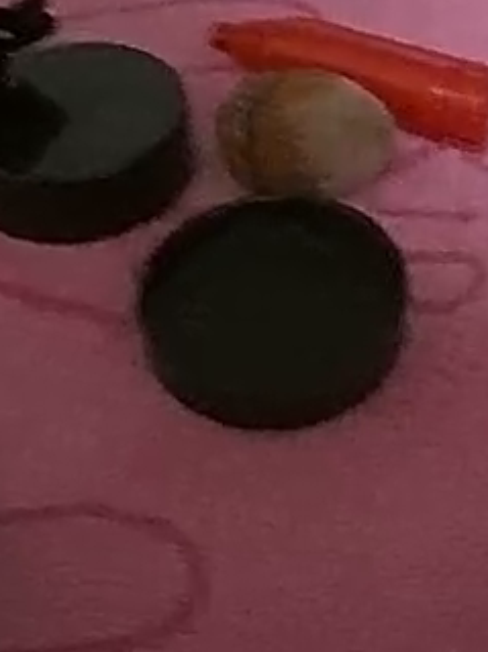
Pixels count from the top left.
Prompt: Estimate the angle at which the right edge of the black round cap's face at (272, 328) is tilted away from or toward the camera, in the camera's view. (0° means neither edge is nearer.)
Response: 8° toward the camera

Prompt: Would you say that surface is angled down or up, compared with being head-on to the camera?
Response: up

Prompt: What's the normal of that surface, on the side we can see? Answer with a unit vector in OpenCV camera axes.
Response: x=-0.12, y=-0.67, z=-0.73

